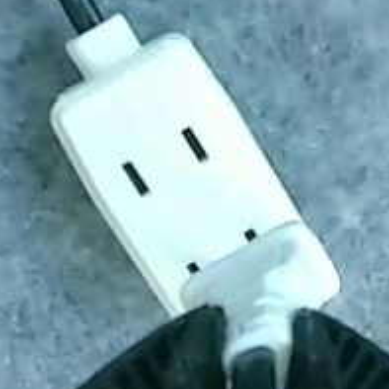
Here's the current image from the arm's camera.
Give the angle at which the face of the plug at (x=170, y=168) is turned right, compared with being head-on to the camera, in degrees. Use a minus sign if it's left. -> -4
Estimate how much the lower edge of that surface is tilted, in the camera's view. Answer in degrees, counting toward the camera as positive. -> -9
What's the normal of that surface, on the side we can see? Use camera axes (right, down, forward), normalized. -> x=-0.04, y=0.18, z=-0.98
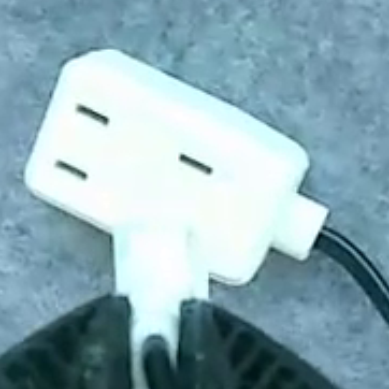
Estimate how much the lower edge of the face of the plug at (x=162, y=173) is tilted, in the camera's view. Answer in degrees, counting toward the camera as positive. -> -15
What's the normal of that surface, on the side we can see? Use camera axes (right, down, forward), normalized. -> x=-0.29, y=0.27, z=-0.92
